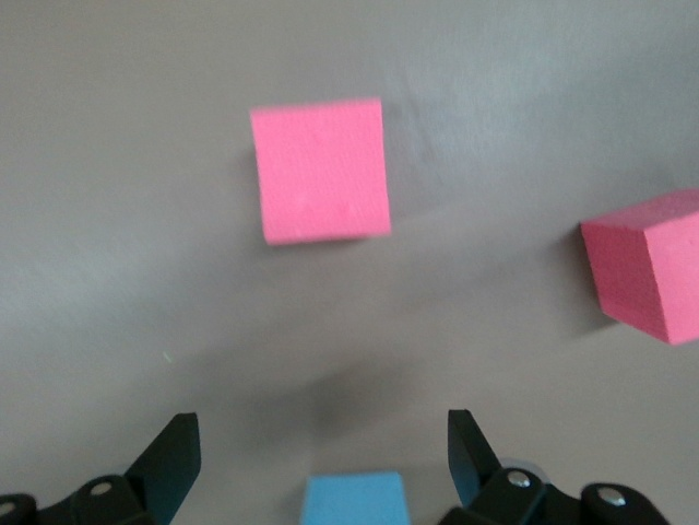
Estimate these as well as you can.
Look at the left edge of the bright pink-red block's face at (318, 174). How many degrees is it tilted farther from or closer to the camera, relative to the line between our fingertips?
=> farther from the camera by 2 degrees
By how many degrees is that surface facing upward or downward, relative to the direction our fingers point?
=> downward by 2 degrees
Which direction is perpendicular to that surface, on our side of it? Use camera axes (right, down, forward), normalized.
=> (-0.04, 0.15, -0.99)
